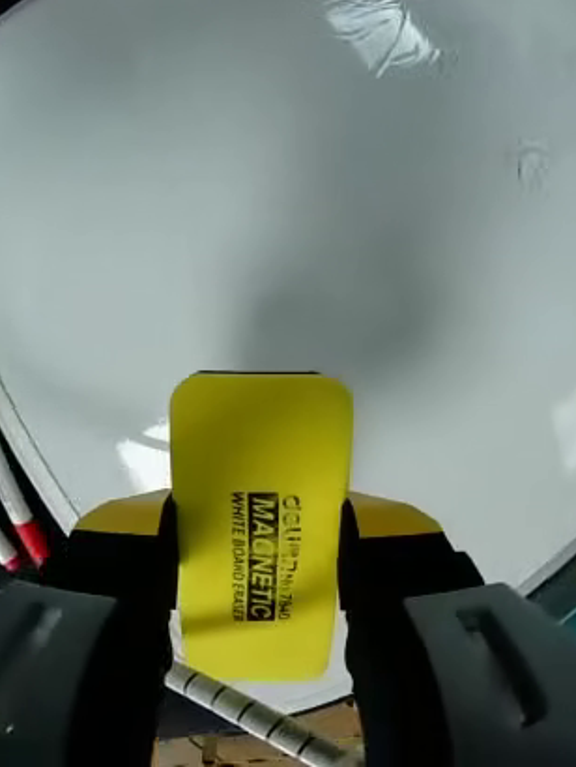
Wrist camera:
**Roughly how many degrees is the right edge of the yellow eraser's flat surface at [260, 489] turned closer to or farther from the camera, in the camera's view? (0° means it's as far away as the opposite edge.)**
0 degrees.

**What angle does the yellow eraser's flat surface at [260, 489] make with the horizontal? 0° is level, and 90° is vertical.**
11 degrees.

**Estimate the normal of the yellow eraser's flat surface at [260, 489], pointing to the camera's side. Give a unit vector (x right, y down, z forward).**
x=0.06, y=-0.04, z=-1.00

